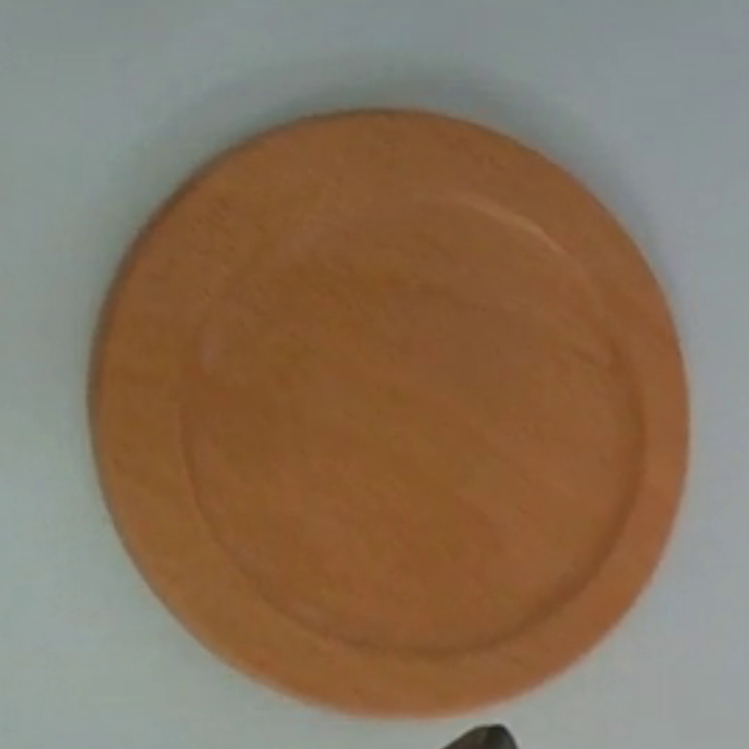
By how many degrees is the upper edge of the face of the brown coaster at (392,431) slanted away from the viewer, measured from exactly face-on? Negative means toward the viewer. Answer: -2
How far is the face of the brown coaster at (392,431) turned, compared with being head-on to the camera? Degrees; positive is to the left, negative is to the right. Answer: -17
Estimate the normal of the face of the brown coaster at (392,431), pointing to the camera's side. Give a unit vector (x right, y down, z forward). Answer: [0.28, -0.01, -0.96]
